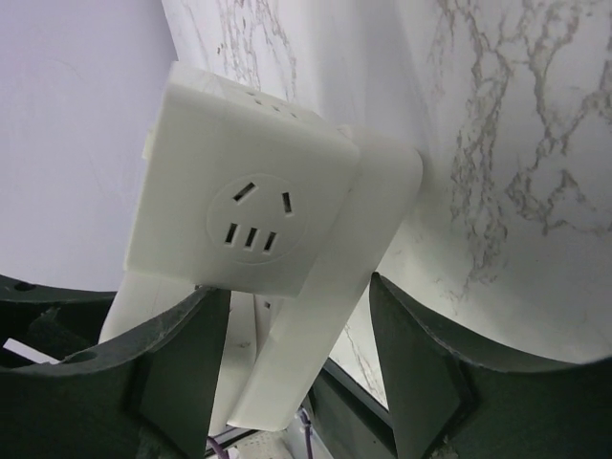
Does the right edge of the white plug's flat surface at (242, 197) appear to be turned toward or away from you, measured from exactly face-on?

Away

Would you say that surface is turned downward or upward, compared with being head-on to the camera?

Down

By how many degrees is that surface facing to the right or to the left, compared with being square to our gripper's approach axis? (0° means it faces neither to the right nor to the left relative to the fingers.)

16 degrees right

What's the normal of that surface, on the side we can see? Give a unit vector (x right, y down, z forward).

[0.27, 0.50, -0.82]

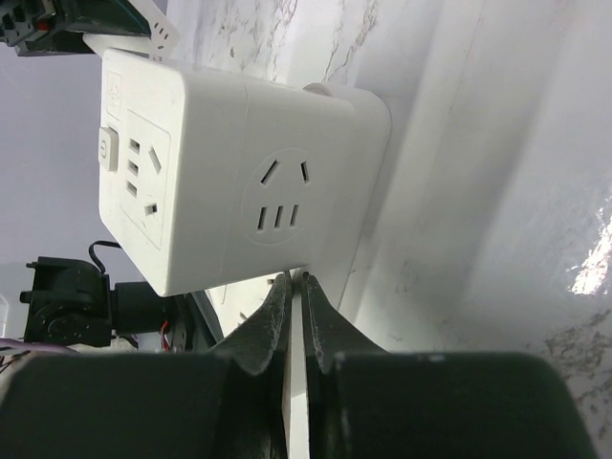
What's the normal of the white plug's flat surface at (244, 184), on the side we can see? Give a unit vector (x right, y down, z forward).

[0.66, 0.44, -0.61]

